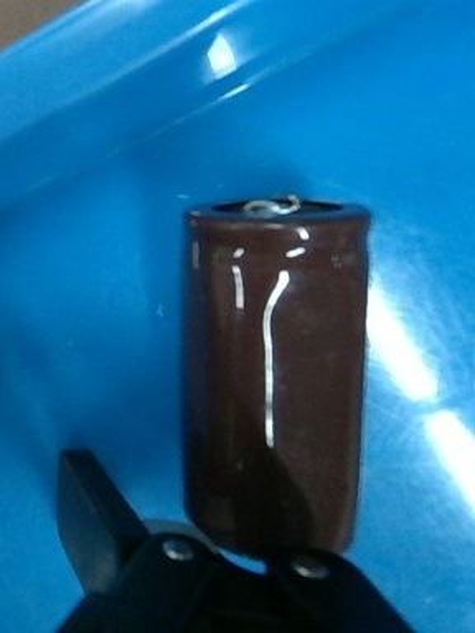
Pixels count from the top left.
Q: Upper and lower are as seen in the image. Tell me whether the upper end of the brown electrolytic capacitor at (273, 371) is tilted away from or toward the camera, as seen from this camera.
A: Toward.
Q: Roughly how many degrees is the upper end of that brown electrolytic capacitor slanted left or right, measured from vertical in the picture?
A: Right by 3 degrees.
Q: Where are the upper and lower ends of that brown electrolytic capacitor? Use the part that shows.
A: (281, 196) and (264, 558)
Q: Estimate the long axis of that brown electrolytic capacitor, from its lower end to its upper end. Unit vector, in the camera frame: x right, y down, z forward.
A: (0.05, -0.95, -0.30)
